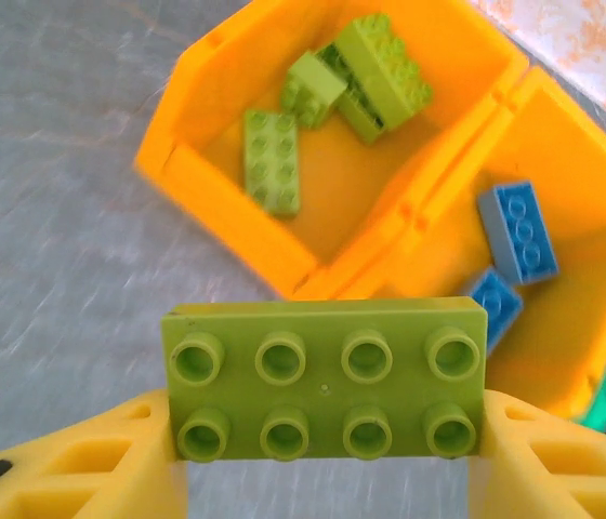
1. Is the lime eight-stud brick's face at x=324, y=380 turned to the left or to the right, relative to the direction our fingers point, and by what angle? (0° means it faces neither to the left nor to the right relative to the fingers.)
0°
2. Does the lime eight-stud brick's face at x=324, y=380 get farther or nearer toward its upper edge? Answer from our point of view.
nearer
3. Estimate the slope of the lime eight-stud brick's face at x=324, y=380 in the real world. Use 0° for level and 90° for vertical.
24°
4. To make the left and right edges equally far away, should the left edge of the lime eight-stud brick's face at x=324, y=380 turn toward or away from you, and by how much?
turn it toward me by 1°
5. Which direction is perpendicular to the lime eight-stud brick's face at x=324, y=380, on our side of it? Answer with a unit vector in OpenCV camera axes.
x=-0.06, y=0.12, z=-0.99
